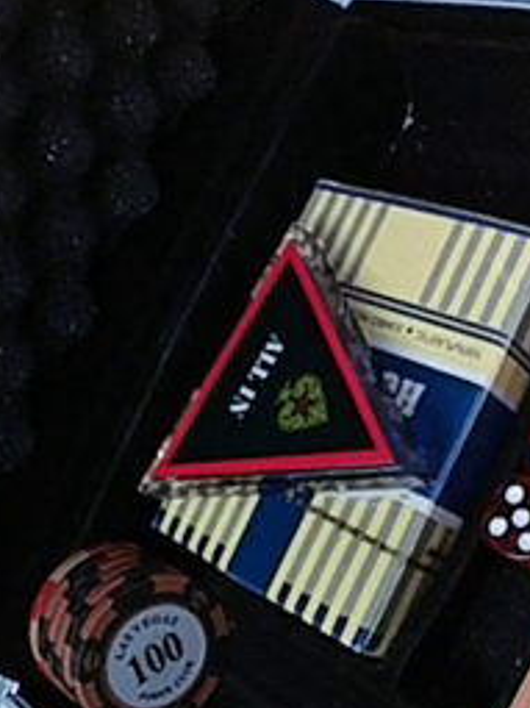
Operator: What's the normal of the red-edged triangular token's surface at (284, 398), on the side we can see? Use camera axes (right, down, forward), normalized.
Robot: x=-0.57, y=-0.37, z=-0.73
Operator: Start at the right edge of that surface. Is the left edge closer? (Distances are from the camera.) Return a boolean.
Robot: false
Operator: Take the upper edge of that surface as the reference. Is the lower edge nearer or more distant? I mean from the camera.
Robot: nearer
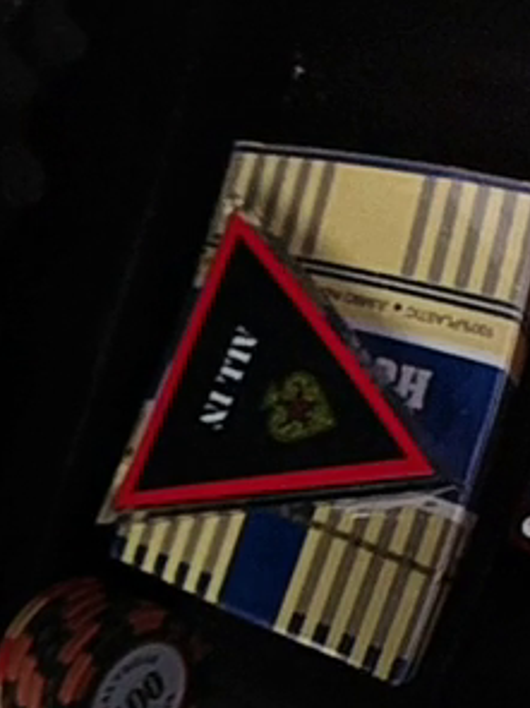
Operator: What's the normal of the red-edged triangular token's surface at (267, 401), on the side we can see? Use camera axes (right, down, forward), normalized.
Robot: x=-0.41, y=-0.25, z=-0.88
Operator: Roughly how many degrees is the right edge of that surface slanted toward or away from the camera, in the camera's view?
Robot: 24° toward the camera
